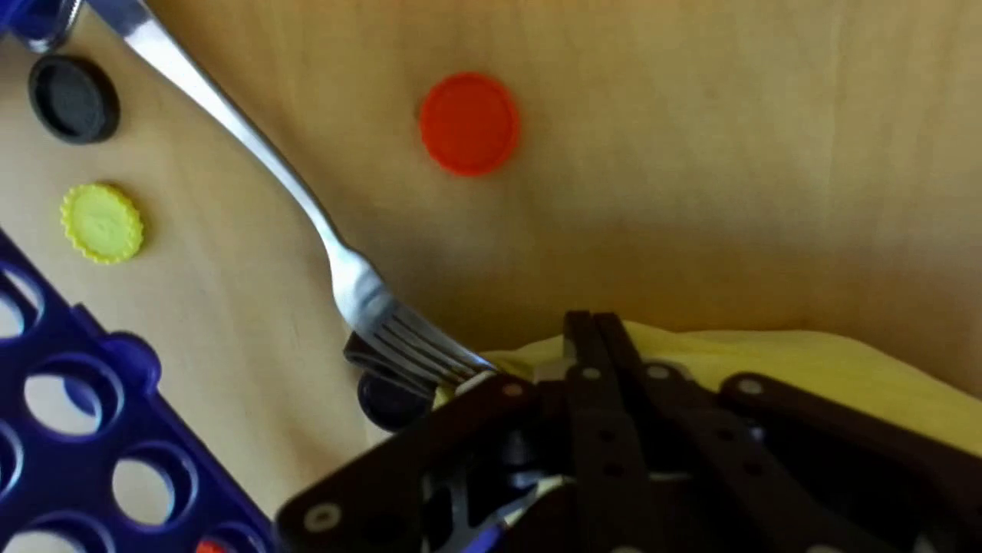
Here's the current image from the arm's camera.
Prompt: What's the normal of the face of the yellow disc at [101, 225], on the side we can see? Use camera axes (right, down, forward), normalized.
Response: [-0.21, 0.32, -0.92]

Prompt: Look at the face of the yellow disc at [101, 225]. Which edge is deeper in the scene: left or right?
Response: the left edge

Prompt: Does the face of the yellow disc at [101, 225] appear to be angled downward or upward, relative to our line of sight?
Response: downward

